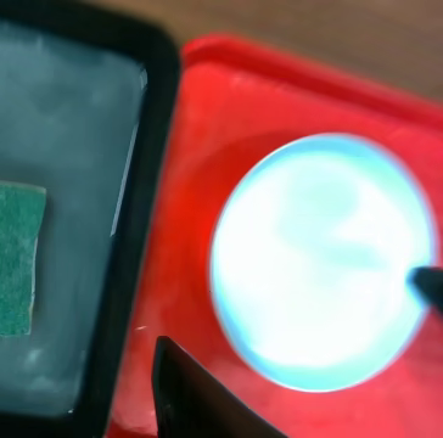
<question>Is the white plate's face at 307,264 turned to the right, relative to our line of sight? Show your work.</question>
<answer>Normal (right, down, forward): [0.53, 0.02, -0.85]
Result: Yes.</answer>
